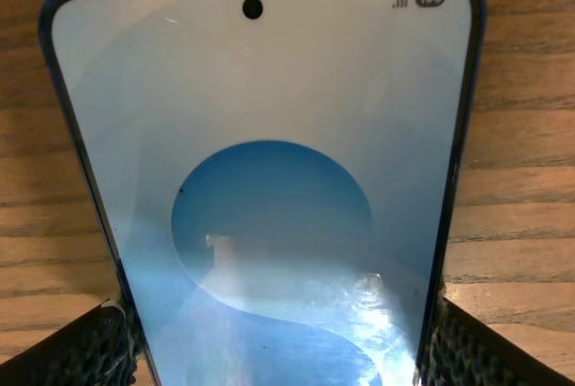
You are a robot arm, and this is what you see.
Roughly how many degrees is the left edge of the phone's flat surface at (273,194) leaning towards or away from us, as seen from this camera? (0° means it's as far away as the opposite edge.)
away by 3°
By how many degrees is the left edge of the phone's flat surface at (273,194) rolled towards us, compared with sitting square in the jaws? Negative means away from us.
-1
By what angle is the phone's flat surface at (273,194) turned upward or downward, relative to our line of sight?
down by 25°
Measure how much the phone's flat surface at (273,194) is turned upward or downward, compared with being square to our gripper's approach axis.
up by 1°
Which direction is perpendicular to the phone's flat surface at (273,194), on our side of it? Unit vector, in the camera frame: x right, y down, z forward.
[-0.01, 0.42, -0.91]
